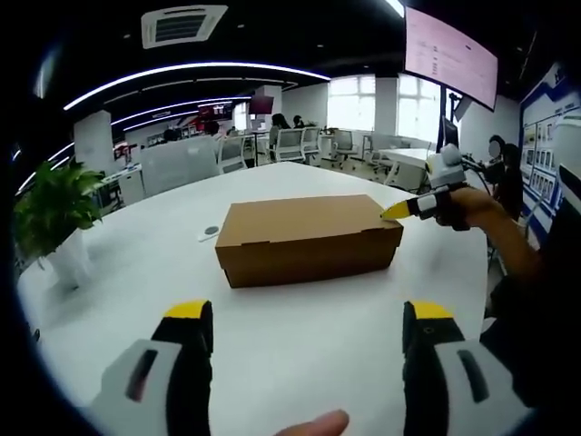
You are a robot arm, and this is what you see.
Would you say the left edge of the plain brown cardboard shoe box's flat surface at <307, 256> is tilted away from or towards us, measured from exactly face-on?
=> Towards us.
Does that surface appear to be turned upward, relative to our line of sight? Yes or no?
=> No.
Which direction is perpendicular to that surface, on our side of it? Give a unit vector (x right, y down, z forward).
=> [0.11, 0.45, -0.88]
